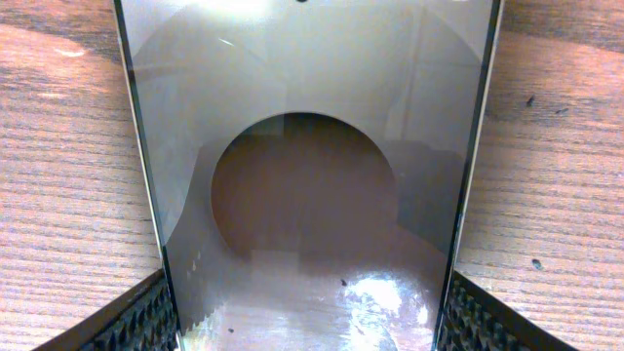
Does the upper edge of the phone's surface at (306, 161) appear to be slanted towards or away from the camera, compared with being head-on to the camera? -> towards
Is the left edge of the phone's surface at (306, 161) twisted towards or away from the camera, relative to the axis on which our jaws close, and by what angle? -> 0°
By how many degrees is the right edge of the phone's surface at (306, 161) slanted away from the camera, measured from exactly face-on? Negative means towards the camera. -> -2
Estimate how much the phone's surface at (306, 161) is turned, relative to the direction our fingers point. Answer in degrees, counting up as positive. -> 7
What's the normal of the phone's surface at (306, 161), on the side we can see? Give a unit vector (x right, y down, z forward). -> x=-0.01, y=0.32, z=-0.95
